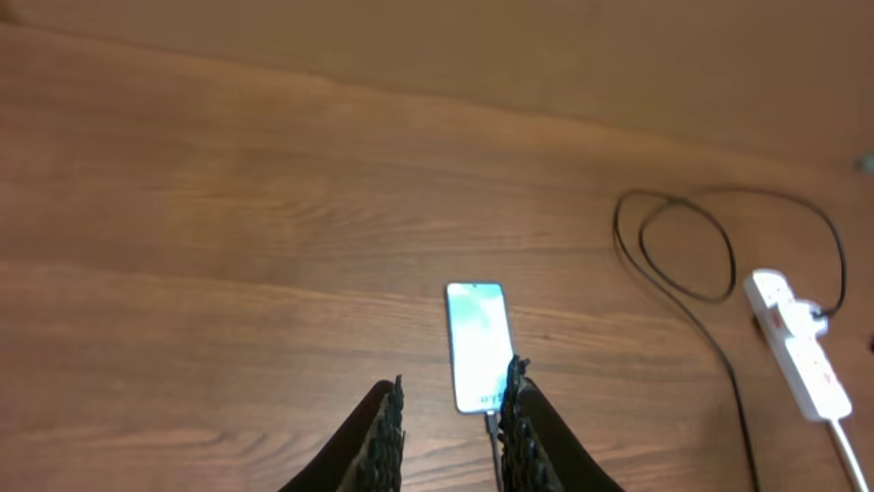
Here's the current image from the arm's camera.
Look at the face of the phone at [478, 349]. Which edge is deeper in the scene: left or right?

The right edge

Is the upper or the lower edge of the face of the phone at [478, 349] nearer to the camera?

The lower edge

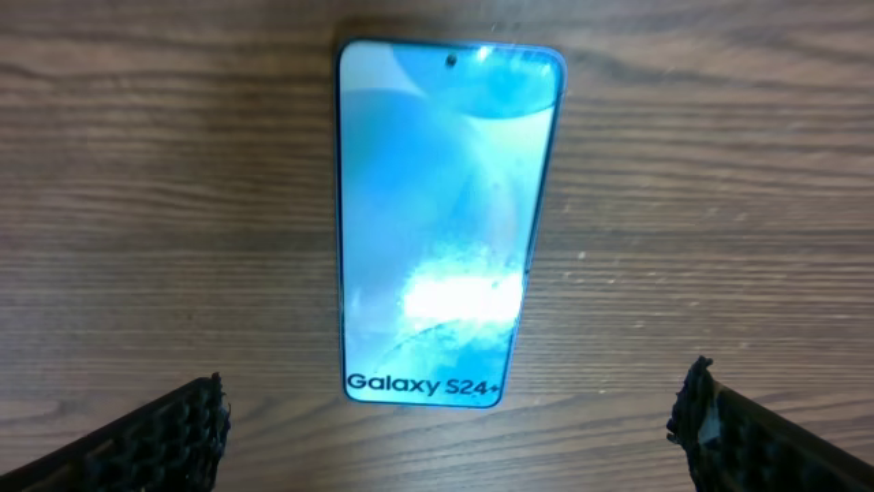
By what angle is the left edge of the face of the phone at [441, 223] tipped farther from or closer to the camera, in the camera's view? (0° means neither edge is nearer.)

Closer to the camera by 1 degree

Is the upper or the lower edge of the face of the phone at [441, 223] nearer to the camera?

The upper edge

